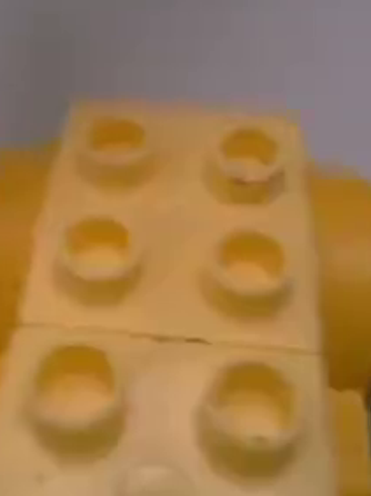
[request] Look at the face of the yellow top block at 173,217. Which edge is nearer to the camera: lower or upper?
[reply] The lower edge
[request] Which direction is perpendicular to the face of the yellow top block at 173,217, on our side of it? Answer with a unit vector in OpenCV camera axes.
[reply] (0.05, -0.58, -0.81)
